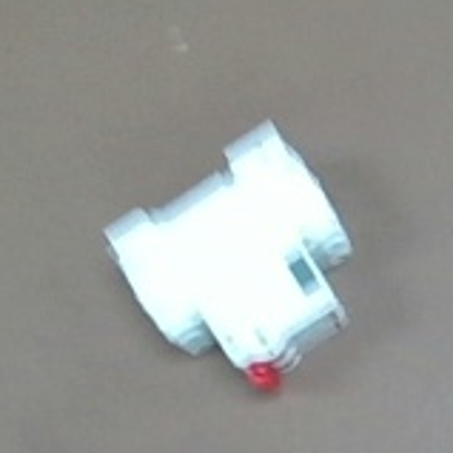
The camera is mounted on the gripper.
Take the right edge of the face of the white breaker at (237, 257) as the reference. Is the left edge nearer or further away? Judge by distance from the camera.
further away

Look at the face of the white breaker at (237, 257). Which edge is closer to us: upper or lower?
the lower edge

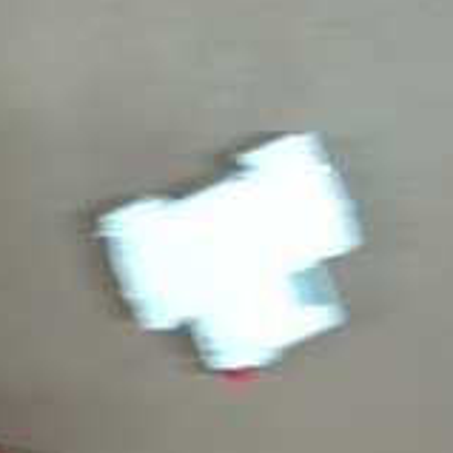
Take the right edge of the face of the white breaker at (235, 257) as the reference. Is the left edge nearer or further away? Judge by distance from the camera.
nearer

